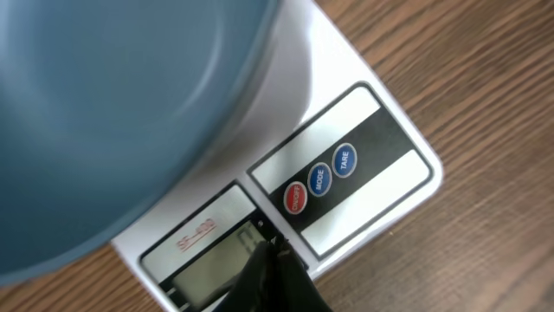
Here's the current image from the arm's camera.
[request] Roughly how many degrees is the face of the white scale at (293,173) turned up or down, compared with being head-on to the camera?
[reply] 8 degrees down.
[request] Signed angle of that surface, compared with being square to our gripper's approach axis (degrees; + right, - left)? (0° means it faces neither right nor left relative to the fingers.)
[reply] -5
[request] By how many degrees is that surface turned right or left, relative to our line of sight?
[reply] 1 degree left.
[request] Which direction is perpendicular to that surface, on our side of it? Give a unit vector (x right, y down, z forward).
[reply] (-0.08, 0.08, -0.99)
